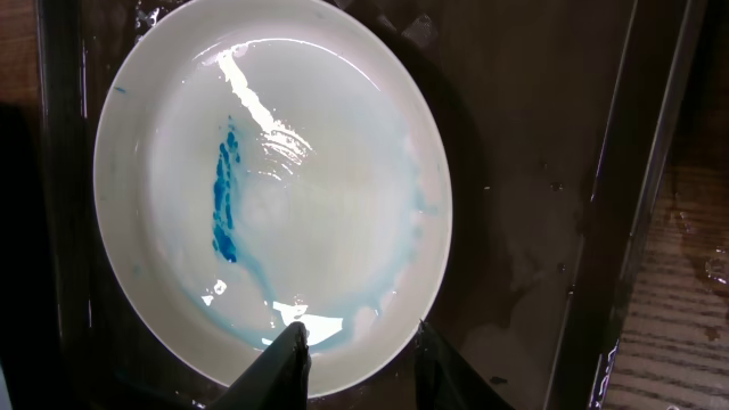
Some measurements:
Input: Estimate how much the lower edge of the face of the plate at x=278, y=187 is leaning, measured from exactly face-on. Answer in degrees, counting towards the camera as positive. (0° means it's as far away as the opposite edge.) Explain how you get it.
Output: Normal (right, down, forward): (-0.32, 0.14, -0.94)
Result: -7
